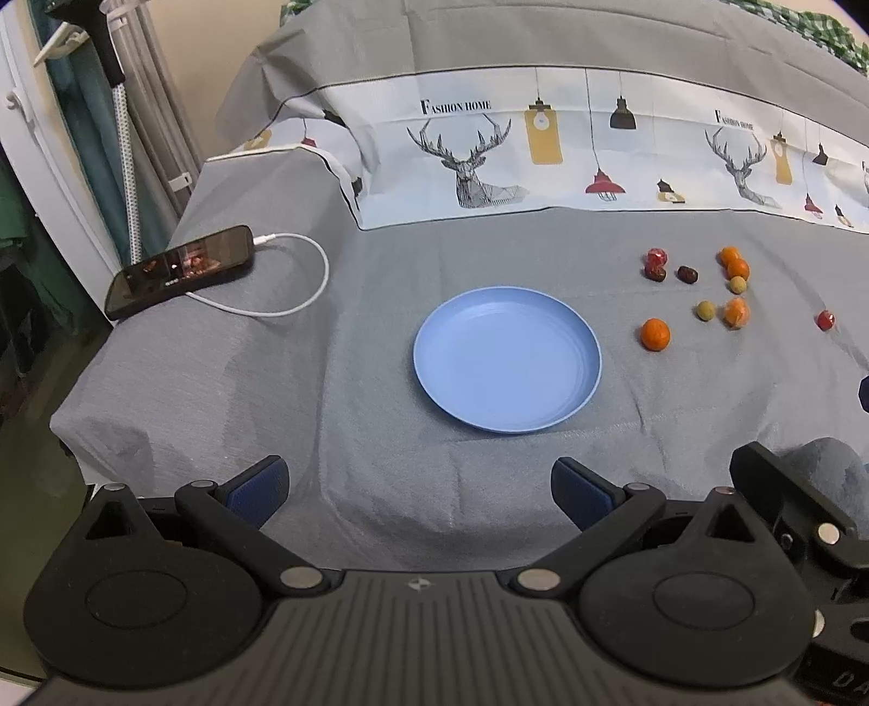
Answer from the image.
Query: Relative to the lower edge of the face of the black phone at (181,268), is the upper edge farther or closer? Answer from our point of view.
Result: farther
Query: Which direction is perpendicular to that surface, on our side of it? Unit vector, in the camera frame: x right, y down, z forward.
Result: x=0.03, y=-0.64, z=-0.77
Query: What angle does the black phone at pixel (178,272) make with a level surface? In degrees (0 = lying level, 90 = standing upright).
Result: 7 deg
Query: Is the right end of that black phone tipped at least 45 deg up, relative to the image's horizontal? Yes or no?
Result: no
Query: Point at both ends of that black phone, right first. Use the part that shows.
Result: (255,243) and (103,305)
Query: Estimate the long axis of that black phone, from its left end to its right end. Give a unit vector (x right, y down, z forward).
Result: x=0.90, y=-0.32, z=0.30
